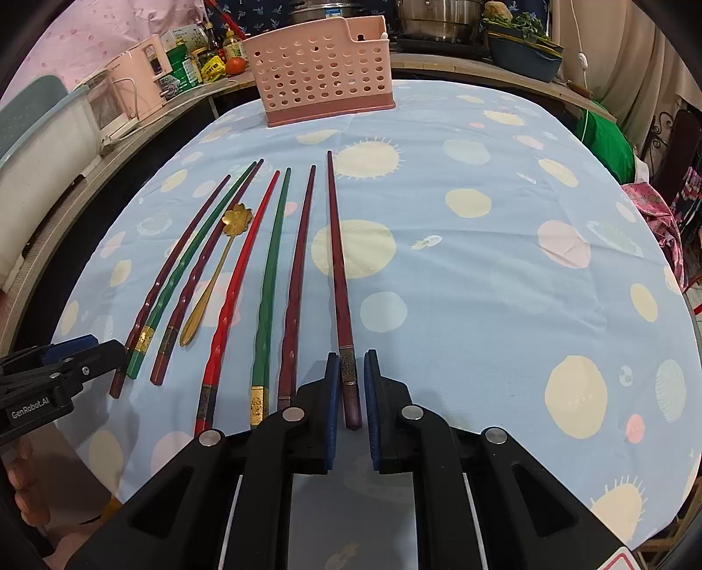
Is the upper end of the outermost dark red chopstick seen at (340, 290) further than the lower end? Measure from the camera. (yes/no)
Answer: Yes.
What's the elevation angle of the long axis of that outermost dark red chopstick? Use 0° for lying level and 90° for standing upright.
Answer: 0°.
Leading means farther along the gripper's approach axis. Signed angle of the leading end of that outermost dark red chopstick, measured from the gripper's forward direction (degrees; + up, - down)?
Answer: 41
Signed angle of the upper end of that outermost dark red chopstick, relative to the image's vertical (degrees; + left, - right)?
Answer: 5
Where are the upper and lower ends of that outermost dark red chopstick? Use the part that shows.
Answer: (329, 151) and (354, 430)
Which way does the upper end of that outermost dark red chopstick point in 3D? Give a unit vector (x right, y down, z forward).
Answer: x=-0.10, y=-0.81, z=0.58
